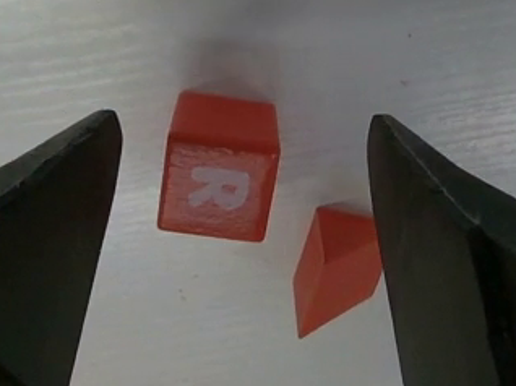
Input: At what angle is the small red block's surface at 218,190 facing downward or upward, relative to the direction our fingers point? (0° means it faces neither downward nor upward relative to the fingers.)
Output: Upward by 33°.
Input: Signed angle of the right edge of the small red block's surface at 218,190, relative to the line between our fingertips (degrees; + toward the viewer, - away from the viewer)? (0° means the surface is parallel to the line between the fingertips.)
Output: -2
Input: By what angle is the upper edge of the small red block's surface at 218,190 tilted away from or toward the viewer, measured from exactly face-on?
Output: Toward the viewer by 29°.
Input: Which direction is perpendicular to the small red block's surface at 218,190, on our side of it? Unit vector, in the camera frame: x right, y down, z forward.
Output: (0.01, 0.50, -0.87)
